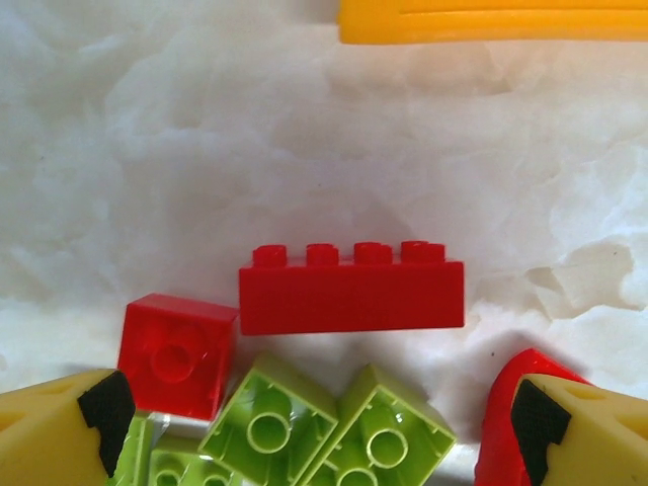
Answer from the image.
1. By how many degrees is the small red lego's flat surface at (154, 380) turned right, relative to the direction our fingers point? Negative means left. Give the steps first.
Normal (right, down, forward): (0.00, 0.03, -1.00)
Fingers: (-0.01, -0.43, 0.90)
Result: -1
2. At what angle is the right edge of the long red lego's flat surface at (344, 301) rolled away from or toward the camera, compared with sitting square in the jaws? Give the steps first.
Normal (right, down, forward): (0.05, 0.05, -1.00)
Line between the fingertips: (1.00, 0.01, 0.01)
Result: away from the camera by 2 degrees
